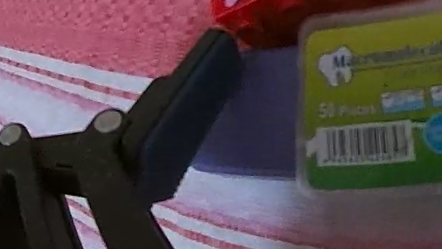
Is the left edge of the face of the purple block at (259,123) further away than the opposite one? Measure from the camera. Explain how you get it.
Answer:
Normal (right, down, forward): (-0.61, -0.13, -0.78)
Result: yes
